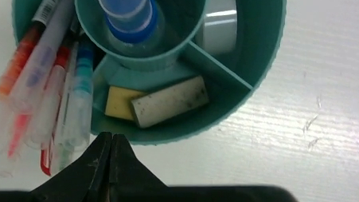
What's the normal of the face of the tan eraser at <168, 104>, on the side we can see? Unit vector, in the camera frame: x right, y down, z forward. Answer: (0.19, -0.07, -0.98)
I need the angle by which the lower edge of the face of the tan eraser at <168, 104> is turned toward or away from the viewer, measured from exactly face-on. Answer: 4 degrees toward
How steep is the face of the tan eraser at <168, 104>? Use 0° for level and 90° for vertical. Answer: 9 degrees
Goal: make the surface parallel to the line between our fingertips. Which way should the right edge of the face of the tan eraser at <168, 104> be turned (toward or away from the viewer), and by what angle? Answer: Turn it 1 degree toward the viewer
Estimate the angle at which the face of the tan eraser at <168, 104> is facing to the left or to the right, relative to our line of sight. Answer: 9 degrees right
